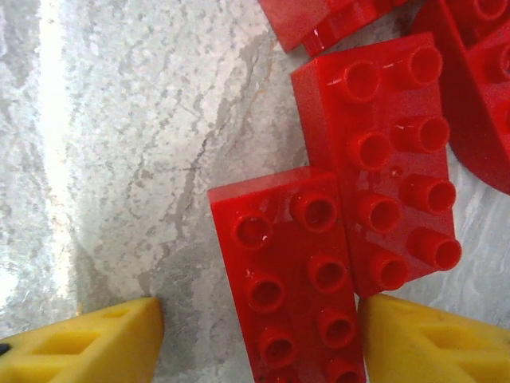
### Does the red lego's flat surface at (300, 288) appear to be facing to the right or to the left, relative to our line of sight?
to the right

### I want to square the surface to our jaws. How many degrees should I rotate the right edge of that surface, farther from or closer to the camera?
turn it closer to the camera by 9 degrees

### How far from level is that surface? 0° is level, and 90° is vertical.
2 degrees

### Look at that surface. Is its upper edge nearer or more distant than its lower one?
nearer

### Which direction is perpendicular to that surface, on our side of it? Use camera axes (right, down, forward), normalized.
[0.16, 0.19, -0.97]

